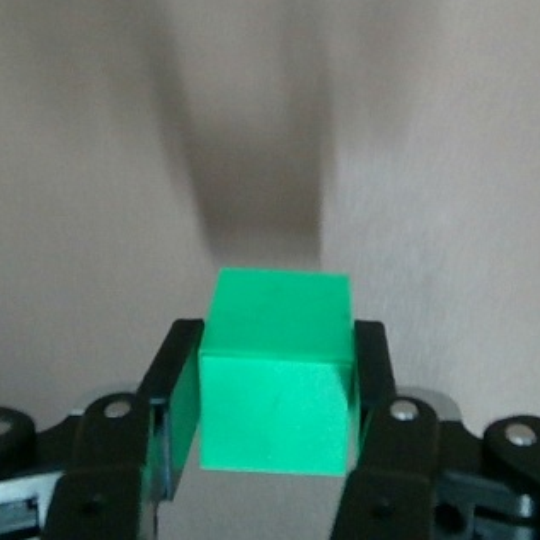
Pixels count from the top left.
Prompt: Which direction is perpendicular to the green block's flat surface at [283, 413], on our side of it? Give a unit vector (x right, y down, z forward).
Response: x=-0.11, y=0.46, z=-0.88

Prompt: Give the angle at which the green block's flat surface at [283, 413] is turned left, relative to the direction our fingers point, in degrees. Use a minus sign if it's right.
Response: 2

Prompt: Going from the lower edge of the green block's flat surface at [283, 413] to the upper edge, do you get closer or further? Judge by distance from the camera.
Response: closer

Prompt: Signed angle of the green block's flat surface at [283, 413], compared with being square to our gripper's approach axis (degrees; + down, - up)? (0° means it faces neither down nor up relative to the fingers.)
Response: 11

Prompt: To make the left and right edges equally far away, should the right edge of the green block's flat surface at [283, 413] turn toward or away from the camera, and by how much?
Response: turn it away from the camera by 6 deg

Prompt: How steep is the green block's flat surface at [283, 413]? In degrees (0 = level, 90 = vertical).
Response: 2 deg

